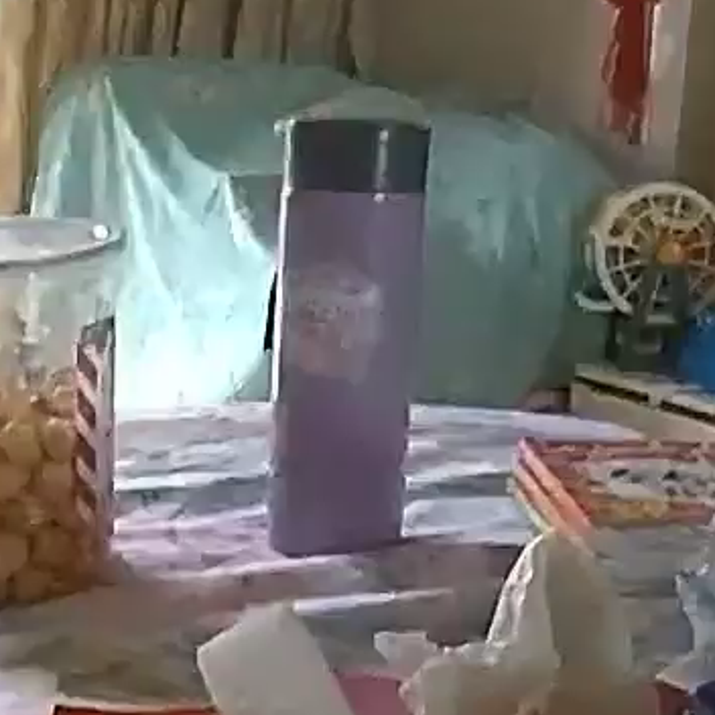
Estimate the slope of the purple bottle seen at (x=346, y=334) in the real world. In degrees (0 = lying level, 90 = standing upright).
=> 79 deg
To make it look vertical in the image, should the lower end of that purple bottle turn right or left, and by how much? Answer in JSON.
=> {"turn": "right", "degrees": 2}
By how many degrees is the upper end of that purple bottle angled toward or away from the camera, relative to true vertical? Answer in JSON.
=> {"direction": "away", "degrees": 10}
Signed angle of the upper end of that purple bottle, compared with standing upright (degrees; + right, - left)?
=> -2
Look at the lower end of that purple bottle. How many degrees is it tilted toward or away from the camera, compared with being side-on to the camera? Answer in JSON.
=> {"direction": "toward", "degrees": 2}
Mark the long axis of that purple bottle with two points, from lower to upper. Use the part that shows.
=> (x=340, y=554) and (x=355, y=116)
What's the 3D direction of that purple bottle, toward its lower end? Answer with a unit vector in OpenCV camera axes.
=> x=-0.02, y=1.00, z=-0.01
